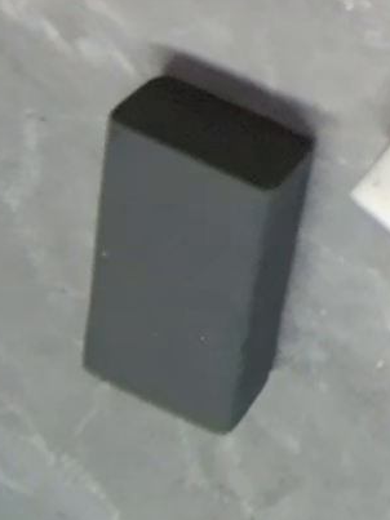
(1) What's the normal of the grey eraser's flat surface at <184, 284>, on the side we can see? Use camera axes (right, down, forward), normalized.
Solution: [-0.56, 0.62, -0.54]
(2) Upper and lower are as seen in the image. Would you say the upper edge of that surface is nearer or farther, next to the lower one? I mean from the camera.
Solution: nearer
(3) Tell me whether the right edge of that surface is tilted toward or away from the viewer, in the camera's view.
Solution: toward the viewer
